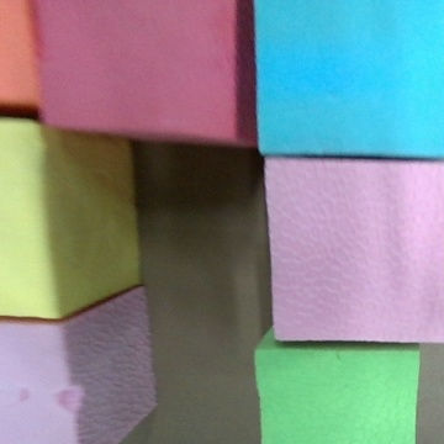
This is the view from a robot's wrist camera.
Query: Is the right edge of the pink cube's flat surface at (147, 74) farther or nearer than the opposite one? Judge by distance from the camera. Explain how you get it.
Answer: Normal (right, down, forward): x=-0.28, y=0.13, z=-0.95
Result: Nearer
